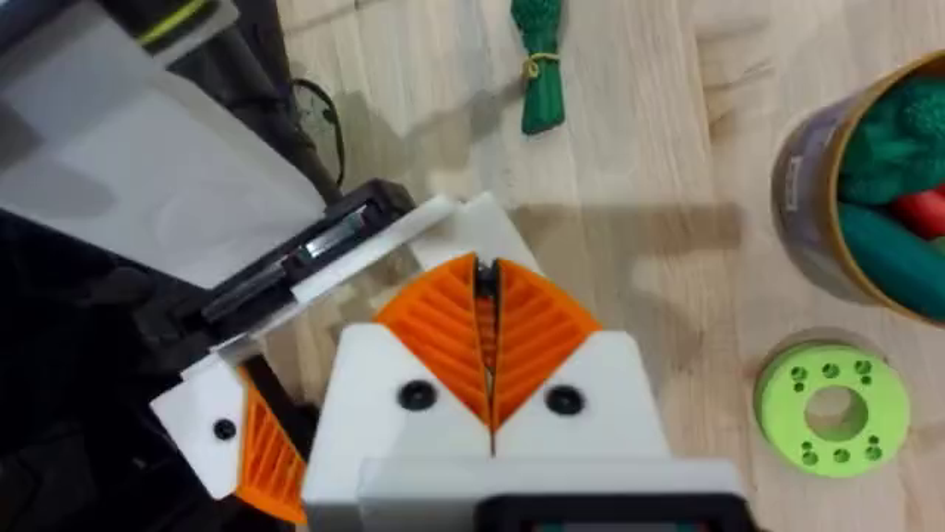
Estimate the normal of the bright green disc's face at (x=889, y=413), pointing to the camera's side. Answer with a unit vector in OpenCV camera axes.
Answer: (-0.16, 0.10, -0.98)
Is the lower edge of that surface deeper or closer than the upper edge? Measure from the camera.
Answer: deeper
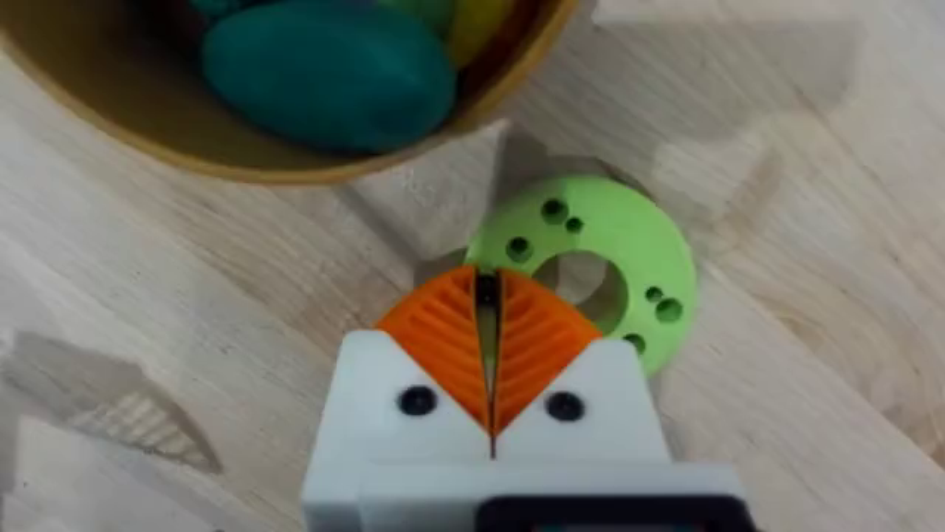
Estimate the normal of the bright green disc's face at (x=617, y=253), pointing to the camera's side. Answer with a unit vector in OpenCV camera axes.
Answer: (-0.04, 0.29, -0.96)
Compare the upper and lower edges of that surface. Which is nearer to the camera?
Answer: the upper edge
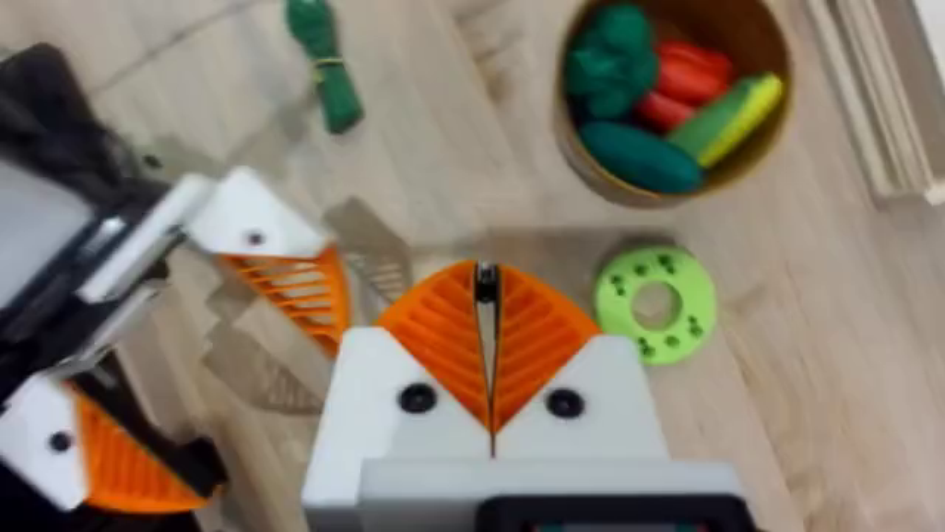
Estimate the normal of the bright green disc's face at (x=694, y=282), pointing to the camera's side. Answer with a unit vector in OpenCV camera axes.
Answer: (-0.03, 0.06, -1.00)
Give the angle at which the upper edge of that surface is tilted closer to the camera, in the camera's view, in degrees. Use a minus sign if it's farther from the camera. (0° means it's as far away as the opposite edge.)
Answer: 6
